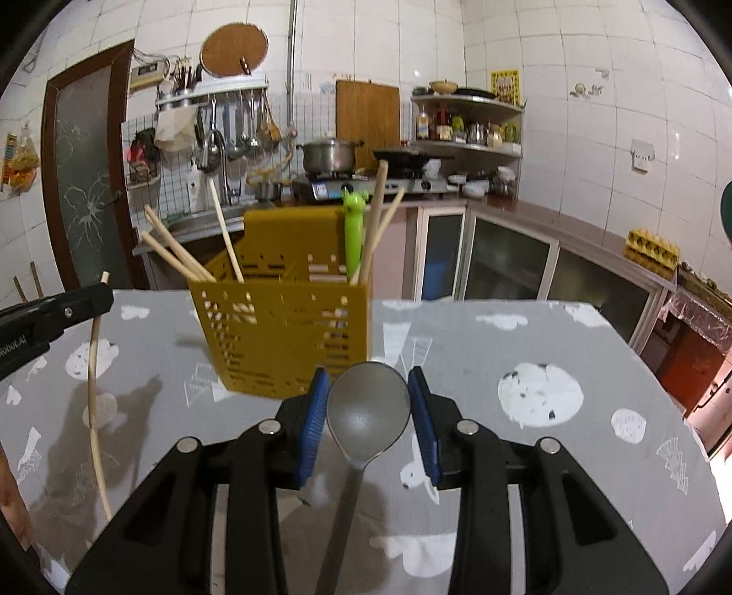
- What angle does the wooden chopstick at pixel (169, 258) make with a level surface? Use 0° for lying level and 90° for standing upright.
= 56°
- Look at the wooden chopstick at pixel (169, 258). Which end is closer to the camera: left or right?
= the left end
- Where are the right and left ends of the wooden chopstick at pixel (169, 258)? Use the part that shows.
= (199, 283) and (141, 232)
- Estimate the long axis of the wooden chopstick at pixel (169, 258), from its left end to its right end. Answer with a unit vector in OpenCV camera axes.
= [0.43, 0.55, 0.72]
